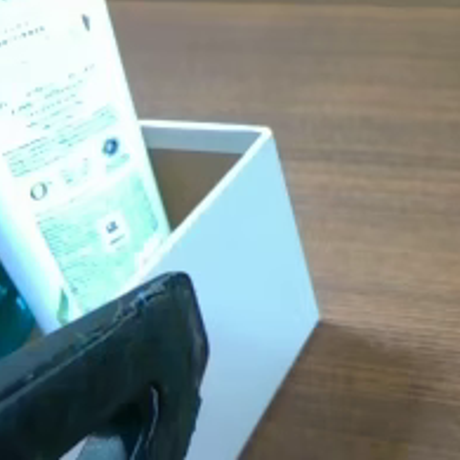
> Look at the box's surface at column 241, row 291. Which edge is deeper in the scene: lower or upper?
The lower edge
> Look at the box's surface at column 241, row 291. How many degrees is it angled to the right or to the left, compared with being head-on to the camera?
To the right by 61 degrees
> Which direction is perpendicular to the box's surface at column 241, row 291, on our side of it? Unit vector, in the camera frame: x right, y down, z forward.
x=0.85, y=0.12, z=-0.51
